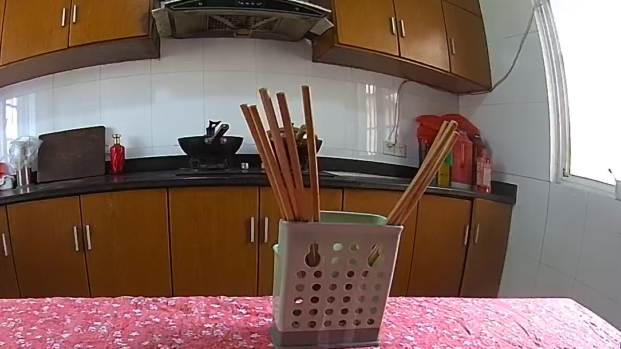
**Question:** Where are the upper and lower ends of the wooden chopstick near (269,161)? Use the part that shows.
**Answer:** (246,102) and (289,221)

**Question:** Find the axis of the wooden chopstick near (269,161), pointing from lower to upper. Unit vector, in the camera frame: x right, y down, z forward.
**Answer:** (-0.24, -0.88, -0.40)

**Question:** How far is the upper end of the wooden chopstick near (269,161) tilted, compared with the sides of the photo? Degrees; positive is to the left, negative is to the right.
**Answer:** 20

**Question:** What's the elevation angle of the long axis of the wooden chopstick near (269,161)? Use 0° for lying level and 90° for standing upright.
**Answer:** 61 degrees

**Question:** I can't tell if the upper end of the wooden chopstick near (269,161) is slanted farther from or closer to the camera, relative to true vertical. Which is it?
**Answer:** closer

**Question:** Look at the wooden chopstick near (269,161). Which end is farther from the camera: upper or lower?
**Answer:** lower

